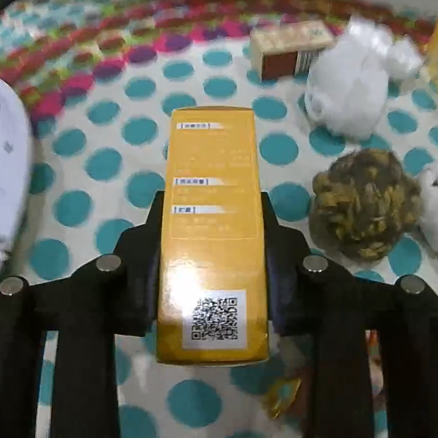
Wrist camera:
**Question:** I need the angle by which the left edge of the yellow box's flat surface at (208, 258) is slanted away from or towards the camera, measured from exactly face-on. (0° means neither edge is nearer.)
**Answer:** 1° away from the camera

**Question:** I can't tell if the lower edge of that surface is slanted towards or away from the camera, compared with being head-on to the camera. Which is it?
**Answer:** towards the camera

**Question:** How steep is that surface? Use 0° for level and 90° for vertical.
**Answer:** 3°

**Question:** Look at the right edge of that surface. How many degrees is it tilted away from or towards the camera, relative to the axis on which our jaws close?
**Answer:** 2° towards the camera

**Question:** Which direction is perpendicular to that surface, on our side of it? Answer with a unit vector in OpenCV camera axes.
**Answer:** (0.01, -0.37, -0.93)

